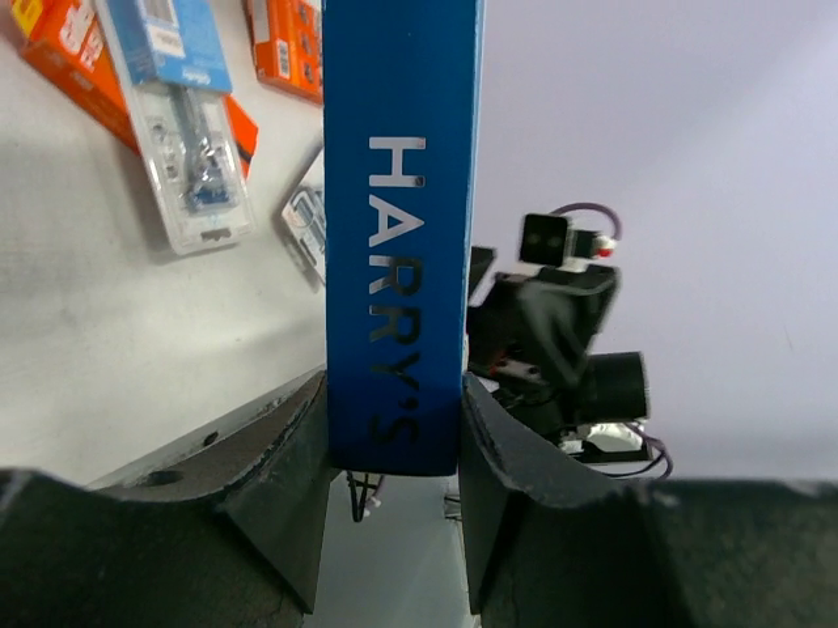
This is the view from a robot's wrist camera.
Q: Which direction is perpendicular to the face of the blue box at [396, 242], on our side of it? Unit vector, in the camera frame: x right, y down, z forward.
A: [-0.07, 0.23, -0.97]
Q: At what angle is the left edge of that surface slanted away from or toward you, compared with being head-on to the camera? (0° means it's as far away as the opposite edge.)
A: Away by 6°.
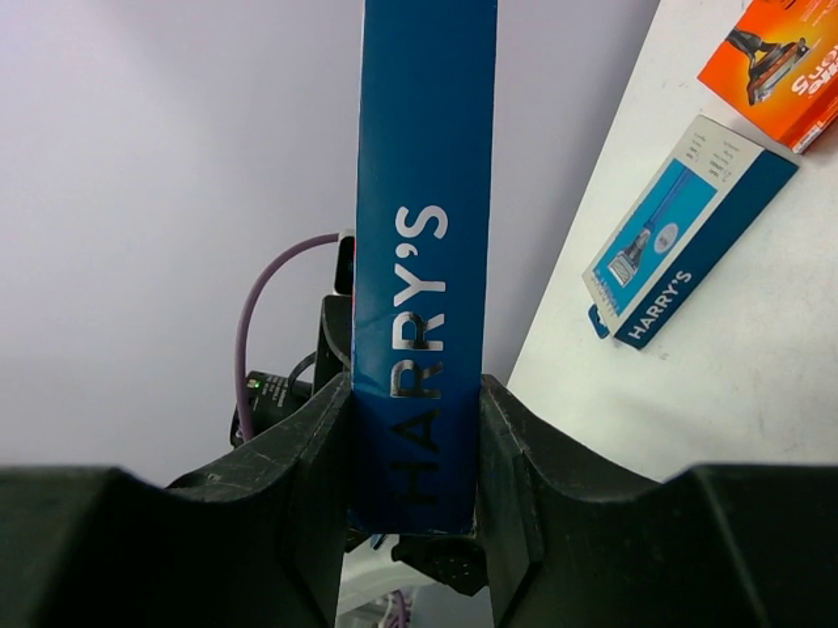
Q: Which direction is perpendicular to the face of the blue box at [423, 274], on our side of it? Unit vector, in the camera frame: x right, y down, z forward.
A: [0.00, 0.02, -1.00]
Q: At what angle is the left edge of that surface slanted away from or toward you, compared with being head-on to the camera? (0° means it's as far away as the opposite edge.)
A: Toward by 1°.
